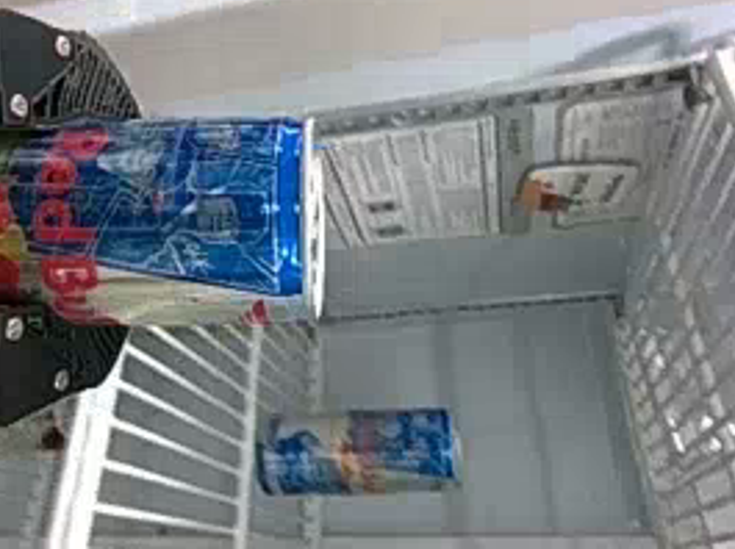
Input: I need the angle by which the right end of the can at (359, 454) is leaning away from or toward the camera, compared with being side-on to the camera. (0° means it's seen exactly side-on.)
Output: Toward by 10 degrees.
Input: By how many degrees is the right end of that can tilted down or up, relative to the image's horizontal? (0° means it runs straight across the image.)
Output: Up by 4 degrees.
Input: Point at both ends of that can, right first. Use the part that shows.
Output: (459, 446) and (259, 461)
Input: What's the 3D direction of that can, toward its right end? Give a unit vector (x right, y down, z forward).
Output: [0.98, -0.13, -0.12]
